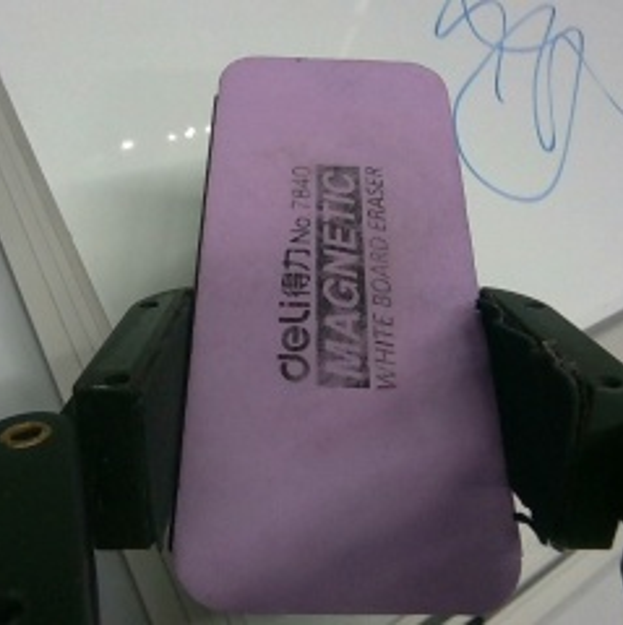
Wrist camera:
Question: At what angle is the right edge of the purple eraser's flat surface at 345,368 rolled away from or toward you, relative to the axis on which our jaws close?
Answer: 2° away from me

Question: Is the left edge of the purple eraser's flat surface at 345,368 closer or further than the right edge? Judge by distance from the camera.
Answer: Closer

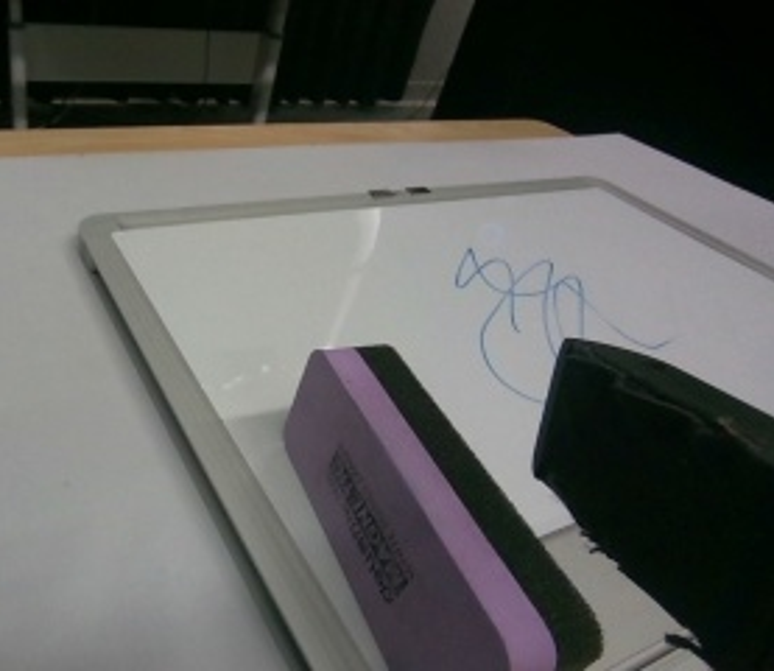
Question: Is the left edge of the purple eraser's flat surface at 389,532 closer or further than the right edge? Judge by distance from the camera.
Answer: Further

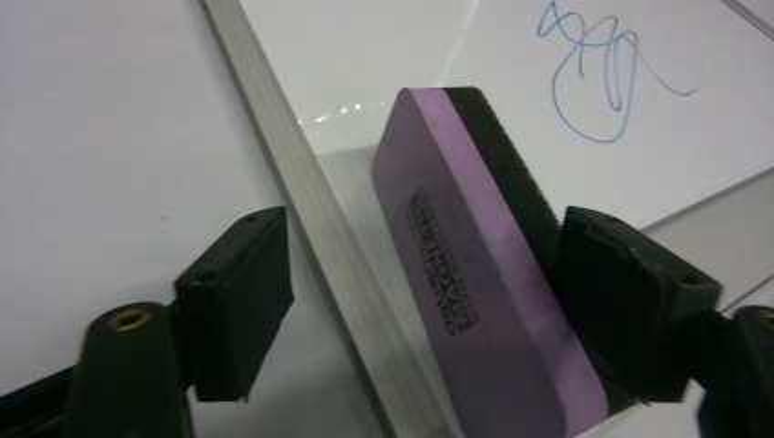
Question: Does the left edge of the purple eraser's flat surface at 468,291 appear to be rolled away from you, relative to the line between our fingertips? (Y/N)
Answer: Y

